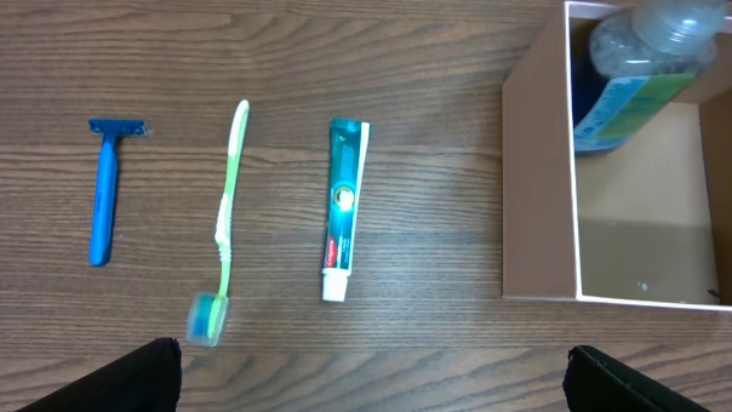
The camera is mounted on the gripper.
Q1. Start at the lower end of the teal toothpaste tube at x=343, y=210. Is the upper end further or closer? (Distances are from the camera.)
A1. further

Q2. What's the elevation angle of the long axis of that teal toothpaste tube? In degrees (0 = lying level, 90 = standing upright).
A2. 6 degrees

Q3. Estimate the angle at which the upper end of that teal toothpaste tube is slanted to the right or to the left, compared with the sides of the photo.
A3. right by 5 degrees

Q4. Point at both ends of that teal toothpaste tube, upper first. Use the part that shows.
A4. x=351, y=119 and x=334, y=301

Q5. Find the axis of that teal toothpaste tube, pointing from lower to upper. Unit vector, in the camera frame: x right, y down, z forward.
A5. x=0.07, y=-0.94, z=0.32

